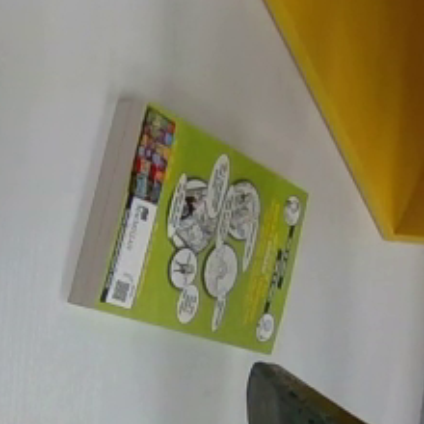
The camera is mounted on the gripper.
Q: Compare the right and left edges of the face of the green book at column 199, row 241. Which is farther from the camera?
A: right
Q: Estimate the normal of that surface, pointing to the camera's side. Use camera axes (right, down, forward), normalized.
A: x=0.78, y=0.08, z=-0.62
